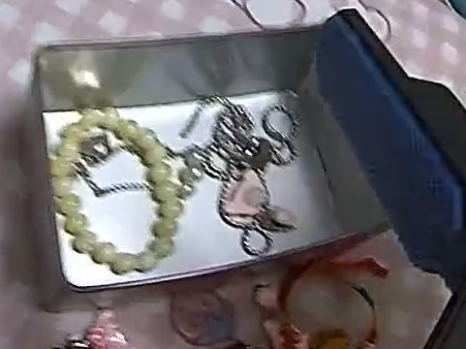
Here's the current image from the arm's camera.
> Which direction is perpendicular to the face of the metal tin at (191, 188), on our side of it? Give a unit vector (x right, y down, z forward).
x=0.35, y=-0.35, z=-0.87
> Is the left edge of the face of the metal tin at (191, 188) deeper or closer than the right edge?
closer
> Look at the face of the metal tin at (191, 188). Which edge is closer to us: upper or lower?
lower
